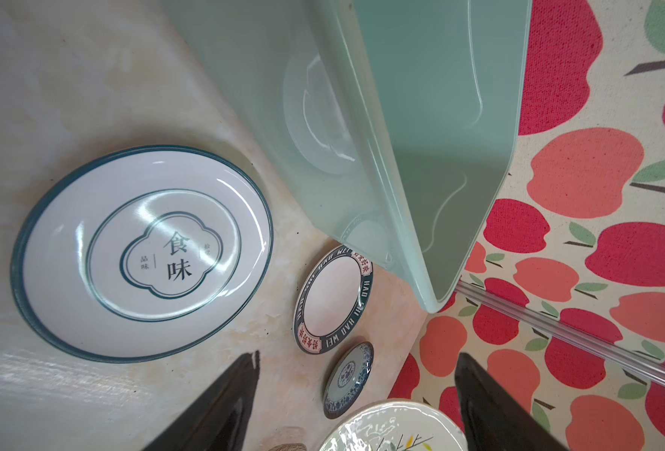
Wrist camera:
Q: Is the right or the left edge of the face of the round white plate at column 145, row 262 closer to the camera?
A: Left.
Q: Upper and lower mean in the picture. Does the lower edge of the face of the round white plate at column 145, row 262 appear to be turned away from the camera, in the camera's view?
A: Yep.
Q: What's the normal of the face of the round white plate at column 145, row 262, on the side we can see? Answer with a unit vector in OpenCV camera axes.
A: [0.66, 0.25, -0.70]
